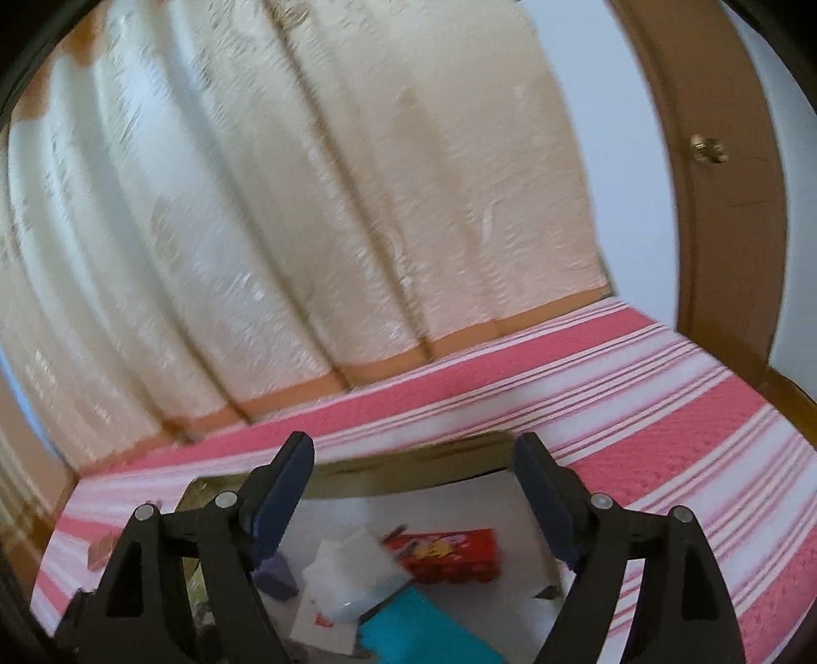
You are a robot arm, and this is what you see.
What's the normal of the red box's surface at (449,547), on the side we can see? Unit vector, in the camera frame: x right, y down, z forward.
[-0.35, -0.82, -0.45]

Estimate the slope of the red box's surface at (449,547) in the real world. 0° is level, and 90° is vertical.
3 degrees

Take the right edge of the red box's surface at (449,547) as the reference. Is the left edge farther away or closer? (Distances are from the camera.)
farther away

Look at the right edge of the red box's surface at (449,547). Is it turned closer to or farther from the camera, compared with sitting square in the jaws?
closer

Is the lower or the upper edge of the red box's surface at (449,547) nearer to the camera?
lower

